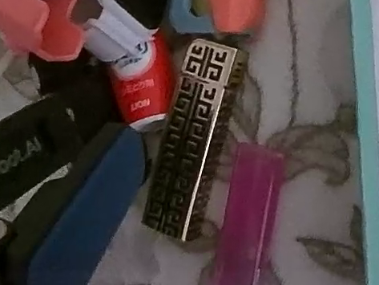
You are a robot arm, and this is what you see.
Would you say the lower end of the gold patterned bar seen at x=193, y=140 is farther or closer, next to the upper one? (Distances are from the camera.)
farther
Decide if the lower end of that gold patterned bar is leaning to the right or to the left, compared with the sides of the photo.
left
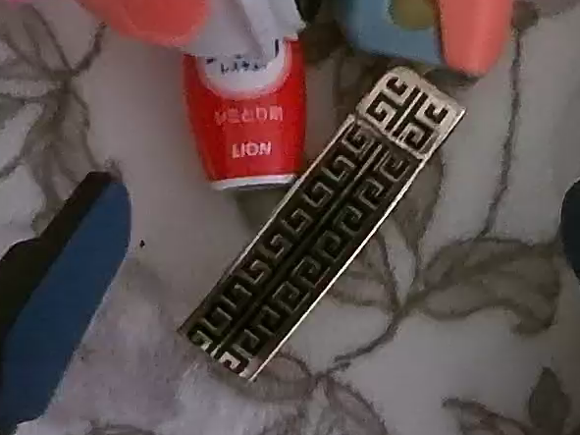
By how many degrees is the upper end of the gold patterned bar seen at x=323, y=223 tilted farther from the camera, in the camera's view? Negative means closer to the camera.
-6
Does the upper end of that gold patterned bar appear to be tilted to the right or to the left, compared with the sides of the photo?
right
